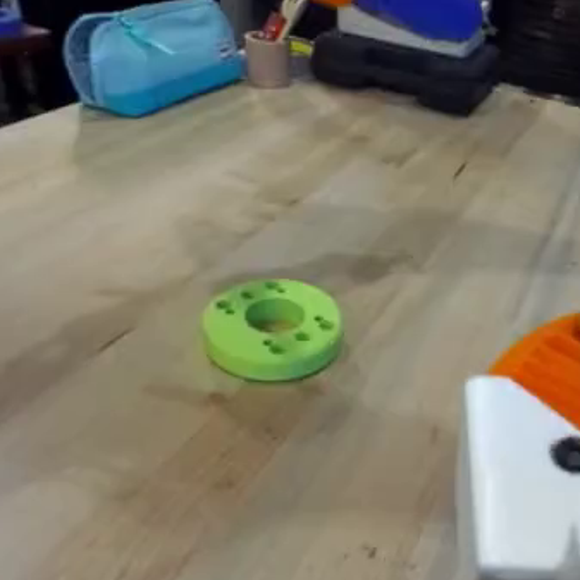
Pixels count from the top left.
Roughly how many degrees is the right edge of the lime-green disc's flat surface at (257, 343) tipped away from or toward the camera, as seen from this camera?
3 deg toward
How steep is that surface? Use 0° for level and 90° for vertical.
1 deg
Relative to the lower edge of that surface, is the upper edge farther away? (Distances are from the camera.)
yes
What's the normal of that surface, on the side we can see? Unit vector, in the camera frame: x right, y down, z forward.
x=0.00, y=-0.80, z=-0.59
